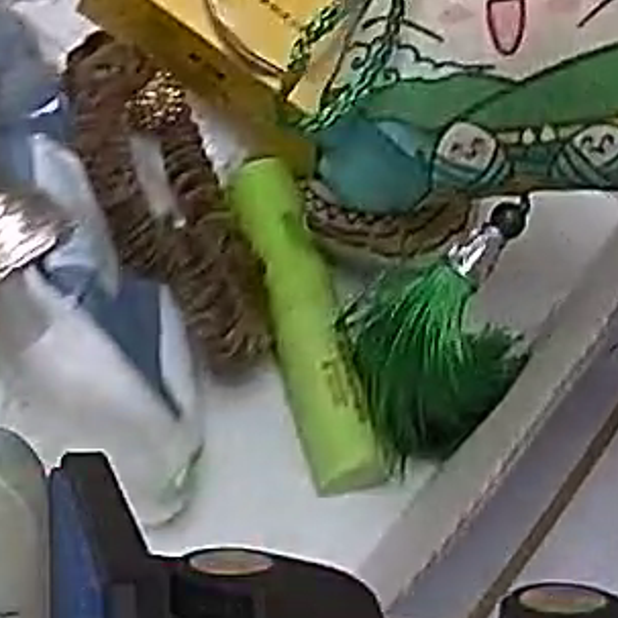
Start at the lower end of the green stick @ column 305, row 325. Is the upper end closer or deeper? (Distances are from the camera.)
Deeper
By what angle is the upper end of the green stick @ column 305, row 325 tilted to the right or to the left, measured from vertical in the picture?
16° left
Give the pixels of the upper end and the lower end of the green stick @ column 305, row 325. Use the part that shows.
column 256, row 157 and column 352, row 493
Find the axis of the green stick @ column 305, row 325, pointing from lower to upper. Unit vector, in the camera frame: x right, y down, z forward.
x=-0.27, y=-0.90, z=0.35
